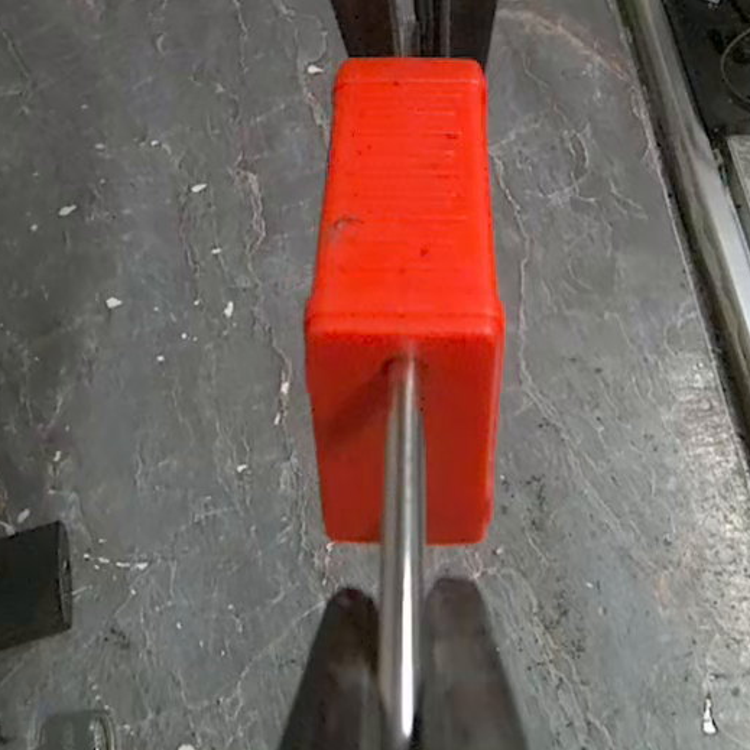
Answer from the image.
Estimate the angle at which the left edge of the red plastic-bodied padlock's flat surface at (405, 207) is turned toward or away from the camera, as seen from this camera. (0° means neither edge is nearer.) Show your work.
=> Normal (right, down, forward): [-0.03, -0.63, -0.78]
Result: 0°
